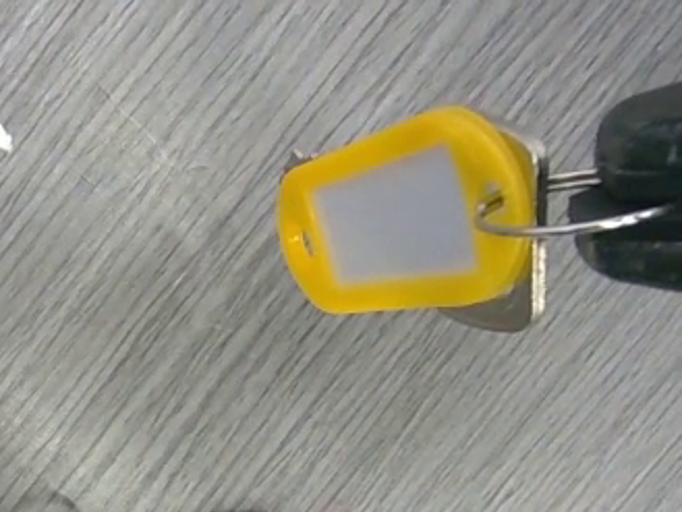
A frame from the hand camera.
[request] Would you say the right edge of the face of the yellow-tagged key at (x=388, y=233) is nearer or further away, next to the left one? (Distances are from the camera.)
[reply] nearer
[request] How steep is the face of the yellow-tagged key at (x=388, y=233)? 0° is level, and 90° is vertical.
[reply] 83 degrees
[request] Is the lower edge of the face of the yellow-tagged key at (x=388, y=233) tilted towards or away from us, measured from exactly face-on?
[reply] away
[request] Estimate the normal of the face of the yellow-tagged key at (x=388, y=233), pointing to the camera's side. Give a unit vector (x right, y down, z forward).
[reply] (-0.75, 0.30, -0.59)
